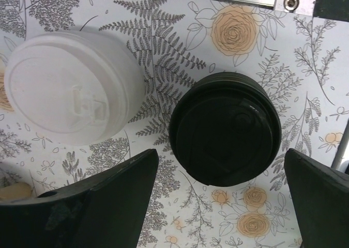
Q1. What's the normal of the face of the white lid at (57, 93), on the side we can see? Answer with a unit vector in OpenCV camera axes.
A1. (-0.26, 0.41, -0.87)

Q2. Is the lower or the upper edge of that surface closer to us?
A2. upper

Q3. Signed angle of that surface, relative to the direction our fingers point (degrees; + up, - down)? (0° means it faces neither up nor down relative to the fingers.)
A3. 25

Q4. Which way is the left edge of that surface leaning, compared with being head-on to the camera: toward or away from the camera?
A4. away

